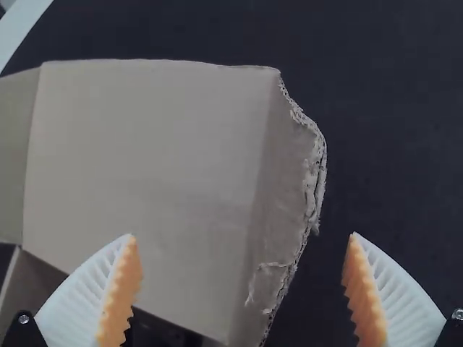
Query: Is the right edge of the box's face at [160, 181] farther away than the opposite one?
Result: no
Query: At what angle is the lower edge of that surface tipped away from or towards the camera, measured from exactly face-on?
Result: 1 degree away
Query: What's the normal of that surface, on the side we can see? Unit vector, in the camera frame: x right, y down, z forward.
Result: [-0.37, -0.01, -0.93]
